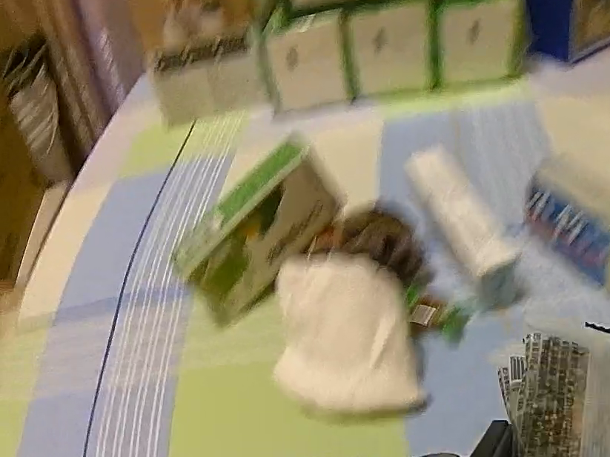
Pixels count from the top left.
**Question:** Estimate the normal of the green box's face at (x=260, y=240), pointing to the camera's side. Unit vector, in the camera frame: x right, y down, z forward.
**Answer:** (0.44, 0.38, -0.81)

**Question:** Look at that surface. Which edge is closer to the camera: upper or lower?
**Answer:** upper

